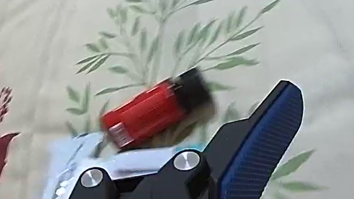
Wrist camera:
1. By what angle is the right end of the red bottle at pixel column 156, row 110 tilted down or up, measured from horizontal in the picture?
31° up
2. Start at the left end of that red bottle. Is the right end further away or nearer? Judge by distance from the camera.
nearer
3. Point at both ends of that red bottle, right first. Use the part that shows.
column 204, row 81 and column 109, row 138
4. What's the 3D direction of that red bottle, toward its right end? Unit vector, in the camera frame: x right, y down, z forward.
[0.85, -0.49, -0.17]
